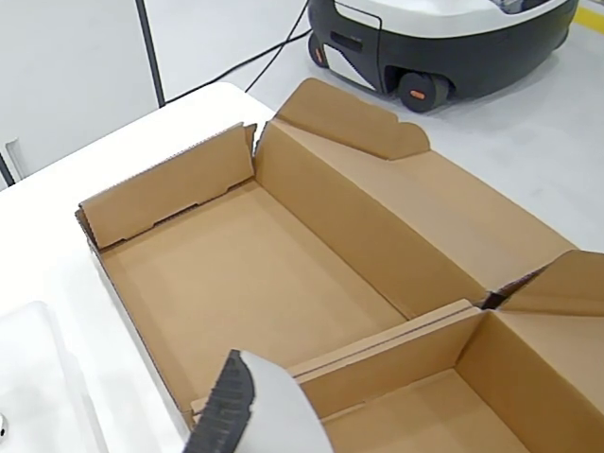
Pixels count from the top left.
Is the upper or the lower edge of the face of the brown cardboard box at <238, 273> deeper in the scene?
Upper.

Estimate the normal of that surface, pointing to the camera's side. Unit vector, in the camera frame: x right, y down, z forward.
x=-0.01, y=-0.74, z=-0.67

